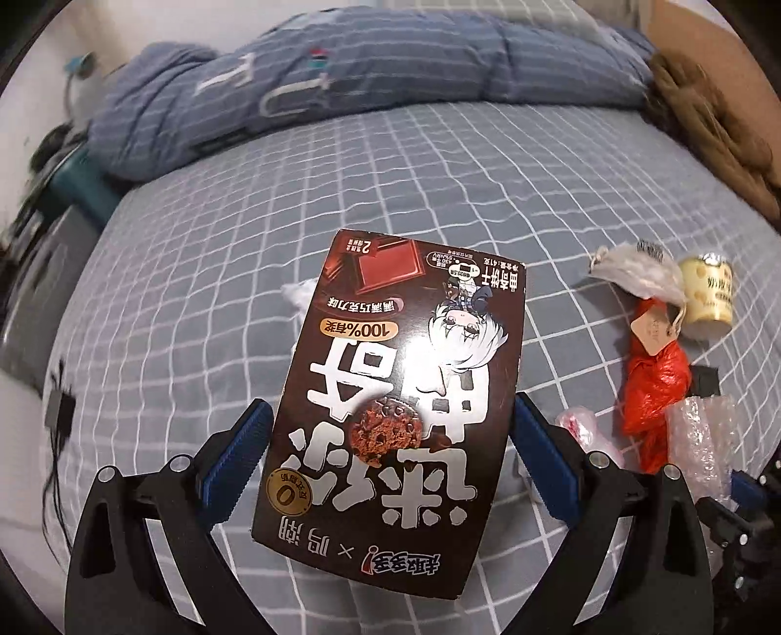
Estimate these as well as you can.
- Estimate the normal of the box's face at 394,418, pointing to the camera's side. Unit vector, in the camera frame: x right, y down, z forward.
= x=-0.07, y=-0.36, z=-0.93
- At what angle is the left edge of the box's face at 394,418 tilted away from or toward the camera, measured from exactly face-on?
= away from the camera by 3°
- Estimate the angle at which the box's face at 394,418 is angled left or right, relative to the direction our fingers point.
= left by 7°
